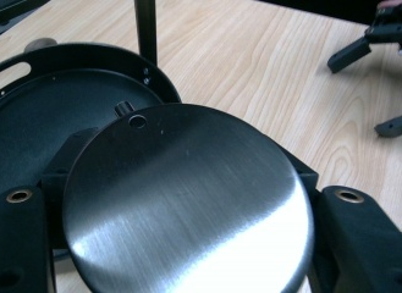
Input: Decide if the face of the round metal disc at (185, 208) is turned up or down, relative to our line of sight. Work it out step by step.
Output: Normal (right, down, forward): (0.10, -0.60, -0.79)
Result: up
